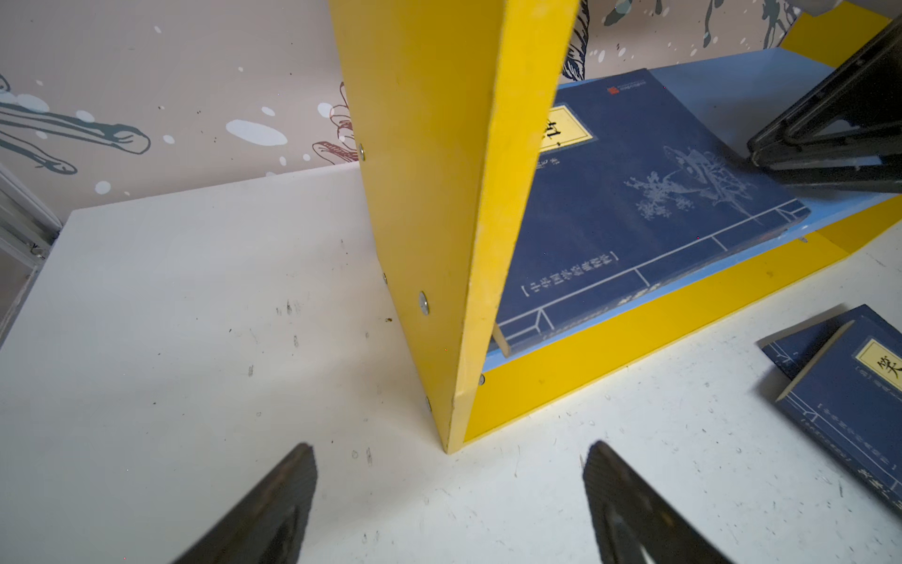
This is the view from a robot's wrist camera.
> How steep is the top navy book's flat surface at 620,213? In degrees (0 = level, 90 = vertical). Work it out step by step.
Normal (right, down, forward): (0.07, -0.52, -0.85)
Up: (0.04, -0.61, -0.79)
Result: 6 degrees
